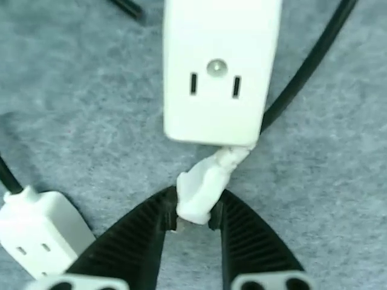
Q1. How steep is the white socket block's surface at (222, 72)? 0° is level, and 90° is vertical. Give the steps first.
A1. Normal (right, down, forward): (-0.02, 0.51, -0.86)
Up: (-0.07, 0.54, -0.84)
Result: 4°

